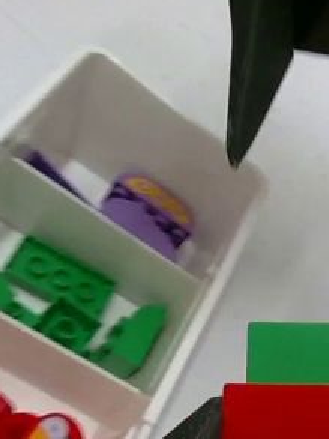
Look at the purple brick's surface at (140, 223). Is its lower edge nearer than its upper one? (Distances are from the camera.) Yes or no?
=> Yes
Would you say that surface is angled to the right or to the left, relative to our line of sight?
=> To the right
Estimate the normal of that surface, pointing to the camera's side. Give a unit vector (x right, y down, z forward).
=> (0.42, -0.53, -0.74)
